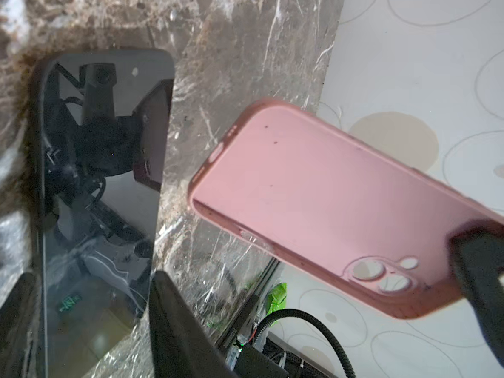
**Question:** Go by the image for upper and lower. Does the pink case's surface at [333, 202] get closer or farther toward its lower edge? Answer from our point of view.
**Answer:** Farther.

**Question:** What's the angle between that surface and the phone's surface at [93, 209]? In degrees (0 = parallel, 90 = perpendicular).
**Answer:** 54 degrees.

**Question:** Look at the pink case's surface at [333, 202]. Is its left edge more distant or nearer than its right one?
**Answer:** Nearer.

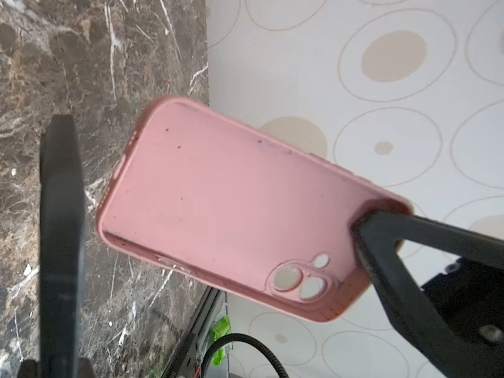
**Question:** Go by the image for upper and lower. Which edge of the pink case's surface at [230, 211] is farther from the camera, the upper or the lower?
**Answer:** Lower.

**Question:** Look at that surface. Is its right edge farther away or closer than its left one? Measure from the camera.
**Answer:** Farther away.

